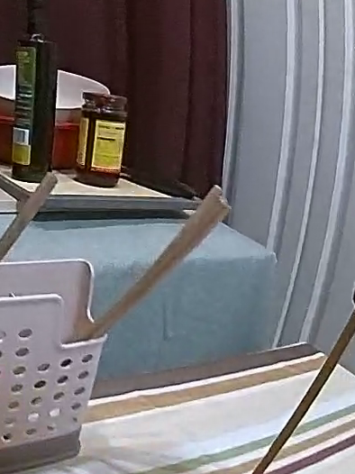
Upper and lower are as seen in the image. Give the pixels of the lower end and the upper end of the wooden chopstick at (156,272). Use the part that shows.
(82,345) and (226,194)

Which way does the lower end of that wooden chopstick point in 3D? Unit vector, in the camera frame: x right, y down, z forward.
x=-0.69, y=0.70, z=0.18

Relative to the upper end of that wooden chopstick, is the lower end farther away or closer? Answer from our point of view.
farther away

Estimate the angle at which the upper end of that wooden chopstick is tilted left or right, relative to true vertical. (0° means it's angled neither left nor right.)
right by 34 deg

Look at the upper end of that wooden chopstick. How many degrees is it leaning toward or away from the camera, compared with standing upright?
0 deg

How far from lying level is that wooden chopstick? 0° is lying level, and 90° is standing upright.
56 deg

